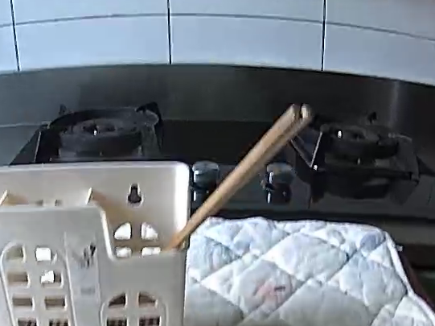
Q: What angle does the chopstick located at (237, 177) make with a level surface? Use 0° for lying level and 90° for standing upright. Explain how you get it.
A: Ends: upper (307, 104); lower (167, 251)
Axis, lower to upper (right, down, forward): [0.60, -0.66, -0.45]
Up: [0.04, -0.93, -0.35]
Result: 53 deg
